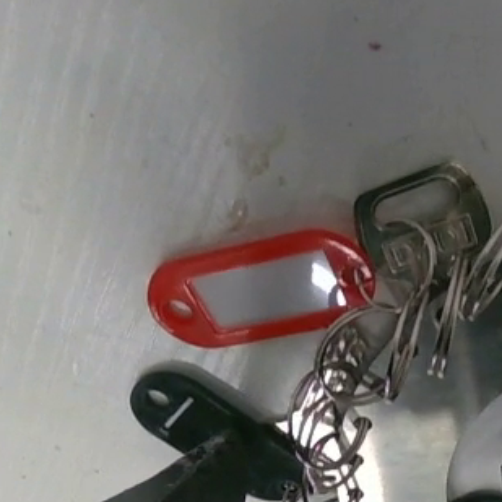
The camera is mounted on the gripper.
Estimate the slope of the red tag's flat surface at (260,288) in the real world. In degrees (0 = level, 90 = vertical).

2 degrees

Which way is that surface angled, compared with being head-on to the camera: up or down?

Down

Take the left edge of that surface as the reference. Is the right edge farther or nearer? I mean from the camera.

Nearer

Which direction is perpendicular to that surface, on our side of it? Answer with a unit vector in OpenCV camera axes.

[-0.21, 0.47, -0.86]

